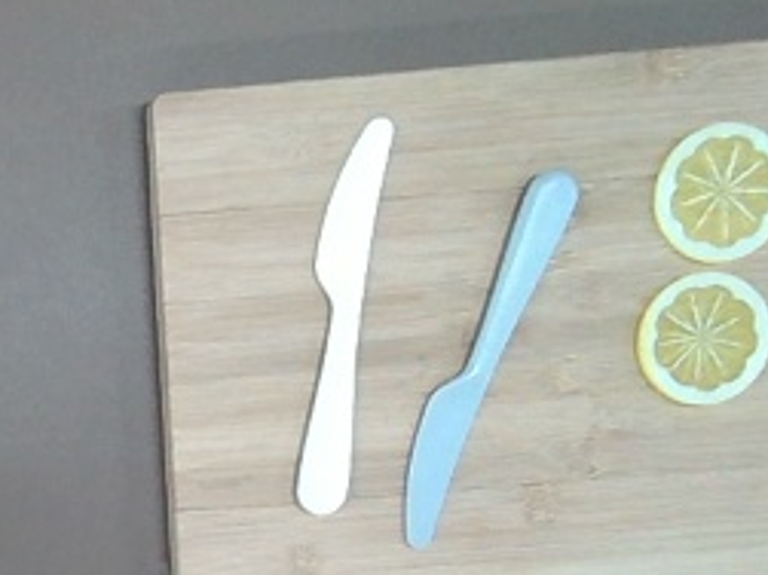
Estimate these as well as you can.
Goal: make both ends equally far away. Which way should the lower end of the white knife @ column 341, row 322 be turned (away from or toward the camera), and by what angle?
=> Turn it away from the camera by 3°.
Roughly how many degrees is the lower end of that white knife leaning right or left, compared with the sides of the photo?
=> Left by 6°.
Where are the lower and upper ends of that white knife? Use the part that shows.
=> column 321, row 515 and column 362, row 117
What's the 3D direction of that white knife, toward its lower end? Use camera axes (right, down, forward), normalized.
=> [-0.07, 0.99, -0.08]
